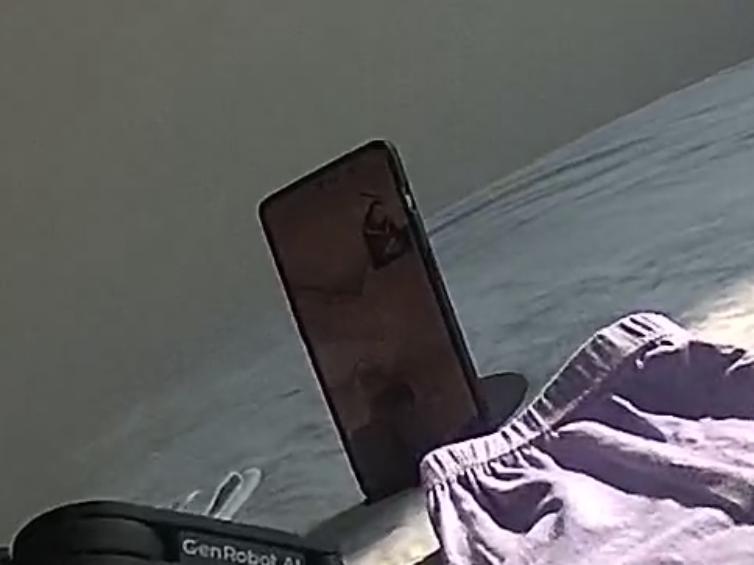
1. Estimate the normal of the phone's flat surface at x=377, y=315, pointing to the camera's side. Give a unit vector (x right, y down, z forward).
x=-0.45, y=0.05, z=-0.89
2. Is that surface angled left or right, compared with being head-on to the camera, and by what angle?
27 degrees left
